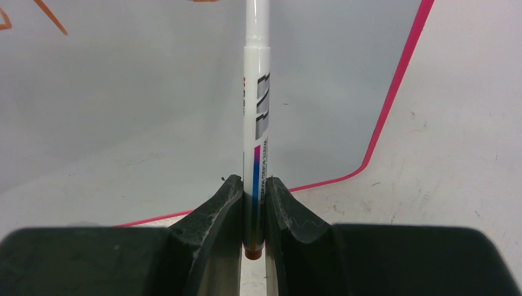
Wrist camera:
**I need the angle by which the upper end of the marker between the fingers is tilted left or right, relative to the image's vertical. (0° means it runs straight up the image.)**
2° right

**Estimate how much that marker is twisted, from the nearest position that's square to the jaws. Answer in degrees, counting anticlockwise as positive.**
-2

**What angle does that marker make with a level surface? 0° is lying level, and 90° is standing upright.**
17°

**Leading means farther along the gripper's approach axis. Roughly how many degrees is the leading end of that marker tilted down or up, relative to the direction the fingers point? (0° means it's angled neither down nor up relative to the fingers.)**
53° up

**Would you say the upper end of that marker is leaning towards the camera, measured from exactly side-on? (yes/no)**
yes

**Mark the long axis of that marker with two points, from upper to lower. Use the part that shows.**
(260, 0) and (252, 259)

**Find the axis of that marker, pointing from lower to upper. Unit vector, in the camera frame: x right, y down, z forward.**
[0.03, -0.97, -0.23]

